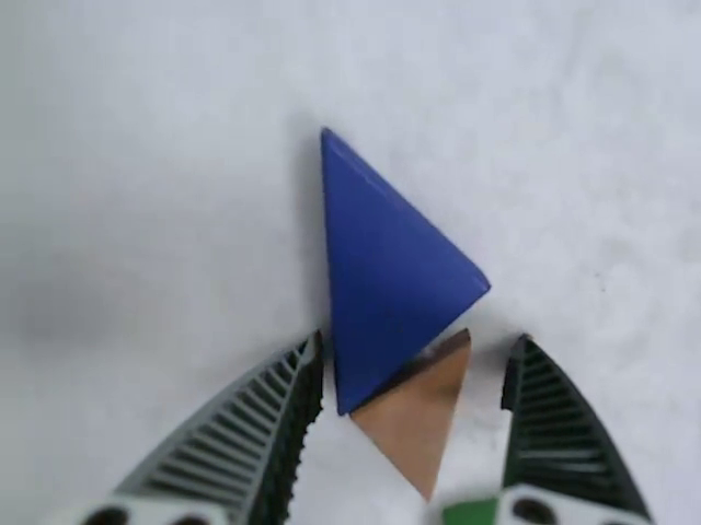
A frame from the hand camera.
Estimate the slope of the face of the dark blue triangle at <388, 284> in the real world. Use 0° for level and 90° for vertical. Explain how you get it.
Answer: Normal (right, down, forward): [0.00, 0.39, -0.92]
Up: [-0.01, 0.37, -0.93]
Result: 1 degree
